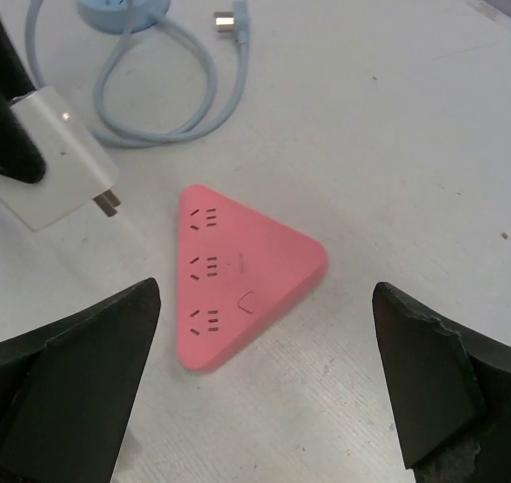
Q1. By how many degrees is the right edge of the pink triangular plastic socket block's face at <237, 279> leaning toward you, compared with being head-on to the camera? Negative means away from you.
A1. 16

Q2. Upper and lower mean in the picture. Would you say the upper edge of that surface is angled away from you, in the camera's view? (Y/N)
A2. Y

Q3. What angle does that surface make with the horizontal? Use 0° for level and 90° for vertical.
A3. 11°.

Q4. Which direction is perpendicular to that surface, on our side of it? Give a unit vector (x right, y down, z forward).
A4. x=-0.22, y=-0.35, z=-0.91

